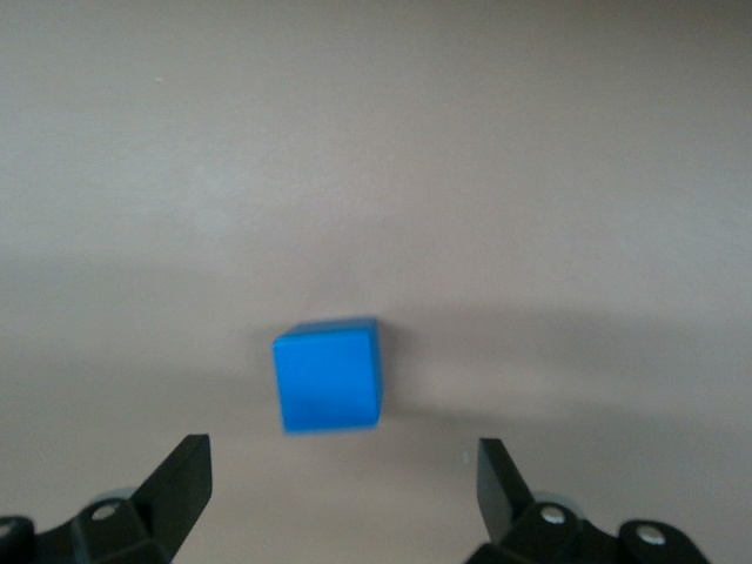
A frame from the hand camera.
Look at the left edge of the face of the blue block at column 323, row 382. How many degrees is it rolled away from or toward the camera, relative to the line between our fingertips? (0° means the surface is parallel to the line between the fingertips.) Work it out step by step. Normal (right, down, forward): (-0.04, 0.07, -1.00)
Line between the fingertips: (1.00, -0.01, 0.00)
Result: Away by 2°.
